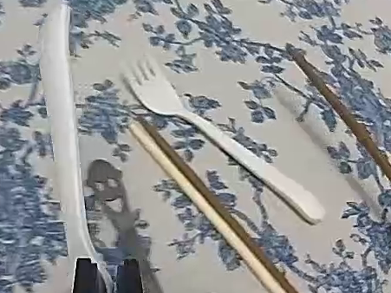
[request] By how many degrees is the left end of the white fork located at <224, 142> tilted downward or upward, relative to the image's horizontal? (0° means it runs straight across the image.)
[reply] Upward by 36 degrees.
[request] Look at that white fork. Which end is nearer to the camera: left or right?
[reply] The right end.
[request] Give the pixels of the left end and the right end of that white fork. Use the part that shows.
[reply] <123, 70> and <323, 216>
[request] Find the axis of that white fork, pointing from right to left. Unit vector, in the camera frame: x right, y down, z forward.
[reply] [-0.75, -0.56, 0.36]
